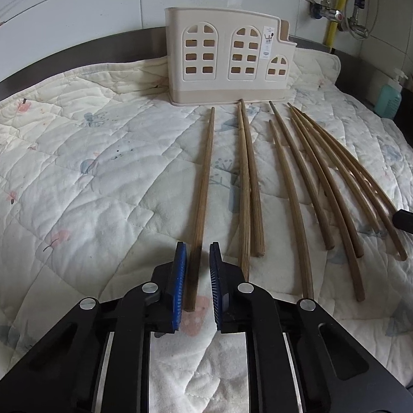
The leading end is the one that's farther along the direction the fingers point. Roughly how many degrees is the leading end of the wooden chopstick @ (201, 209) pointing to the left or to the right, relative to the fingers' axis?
8 degrees right.
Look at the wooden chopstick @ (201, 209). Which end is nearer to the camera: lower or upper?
Lower.
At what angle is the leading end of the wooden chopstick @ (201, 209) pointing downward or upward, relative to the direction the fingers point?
36 degrees up.
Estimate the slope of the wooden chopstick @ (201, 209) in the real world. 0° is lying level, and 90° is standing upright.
0 degrees.
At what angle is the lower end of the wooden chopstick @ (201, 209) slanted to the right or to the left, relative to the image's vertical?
7 degrees left.
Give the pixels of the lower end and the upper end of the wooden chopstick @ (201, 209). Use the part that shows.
(187, 311) and (213, 107)
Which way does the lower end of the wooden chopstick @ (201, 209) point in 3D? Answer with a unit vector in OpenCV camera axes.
(-0.09, 0.80, -0.59)
